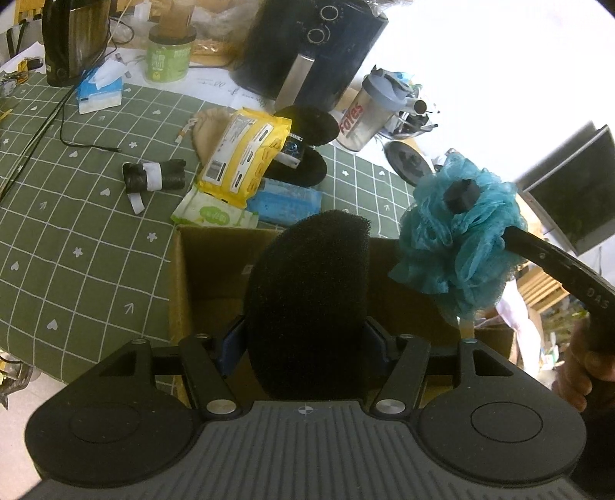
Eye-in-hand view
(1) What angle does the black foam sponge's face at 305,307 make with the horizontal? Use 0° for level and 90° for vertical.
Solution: 34°
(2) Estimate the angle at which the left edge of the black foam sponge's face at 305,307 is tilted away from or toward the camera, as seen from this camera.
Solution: 0°
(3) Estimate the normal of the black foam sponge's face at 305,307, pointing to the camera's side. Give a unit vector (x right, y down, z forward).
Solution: (0.00, -0.08, -1.00)
